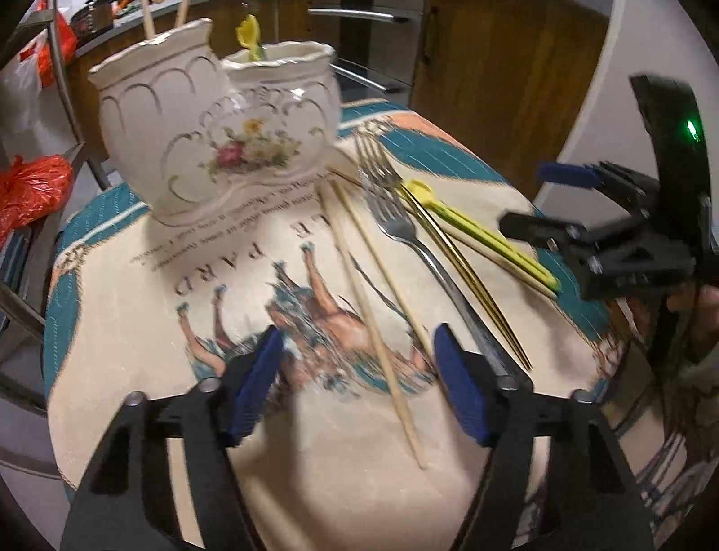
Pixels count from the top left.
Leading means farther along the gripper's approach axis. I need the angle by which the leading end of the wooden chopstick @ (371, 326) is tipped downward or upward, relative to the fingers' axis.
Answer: 38° upward.
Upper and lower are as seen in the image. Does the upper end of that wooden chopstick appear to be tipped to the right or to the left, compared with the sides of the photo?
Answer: To the left.
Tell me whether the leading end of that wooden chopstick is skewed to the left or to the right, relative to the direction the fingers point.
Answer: To the left.
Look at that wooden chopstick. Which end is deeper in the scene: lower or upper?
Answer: The upper end.
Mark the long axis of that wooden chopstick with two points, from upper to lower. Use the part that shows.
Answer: (319, 181) and (425, 468)
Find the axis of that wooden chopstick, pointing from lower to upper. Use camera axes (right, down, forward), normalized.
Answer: [-0.30, -0.80, 0.52]
